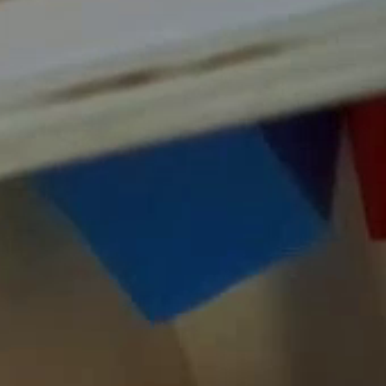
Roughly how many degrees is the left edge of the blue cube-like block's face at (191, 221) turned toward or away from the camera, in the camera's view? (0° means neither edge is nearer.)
4° away

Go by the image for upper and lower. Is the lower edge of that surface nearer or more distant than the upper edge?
more distant

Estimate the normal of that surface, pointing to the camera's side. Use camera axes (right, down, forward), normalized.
(-0.06, 0.42, -0.90)

